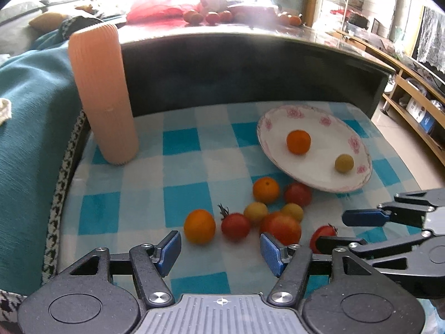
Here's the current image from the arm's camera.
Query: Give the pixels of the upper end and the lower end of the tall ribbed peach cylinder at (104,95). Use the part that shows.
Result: (88,27) and (127,163)
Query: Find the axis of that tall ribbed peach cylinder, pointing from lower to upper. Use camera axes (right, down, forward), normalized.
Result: (0.05, -0.68, -0.73)
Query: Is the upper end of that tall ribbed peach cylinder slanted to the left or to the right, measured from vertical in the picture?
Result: to the left
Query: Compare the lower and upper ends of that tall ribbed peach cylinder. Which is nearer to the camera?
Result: the upper end
